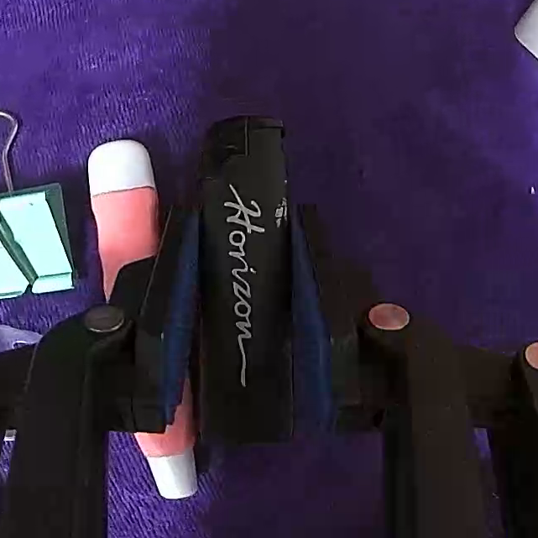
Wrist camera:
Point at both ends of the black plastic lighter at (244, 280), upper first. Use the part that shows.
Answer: (242, 117) and (247, 442)
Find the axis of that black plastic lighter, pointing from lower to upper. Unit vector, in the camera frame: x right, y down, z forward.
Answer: [-0.03, -0.99, 0.10]
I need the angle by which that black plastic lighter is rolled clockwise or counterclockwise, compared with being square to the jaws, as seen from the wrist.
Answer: Counterclockwise by 1 degree
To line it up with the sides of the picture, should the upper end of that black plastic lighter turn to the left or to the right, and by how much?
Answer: Turn it to the right by 1 degree
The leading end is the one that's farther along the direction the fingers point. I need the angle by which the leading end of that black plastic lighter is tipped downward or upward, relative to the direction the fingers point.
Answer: Upward by 48 degrees
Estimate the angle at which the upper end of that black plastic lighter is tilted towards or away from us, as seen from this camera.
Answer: Away from us by 5 degrees
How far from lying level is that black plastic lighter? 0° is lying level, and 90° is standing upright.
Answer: 2 degrees
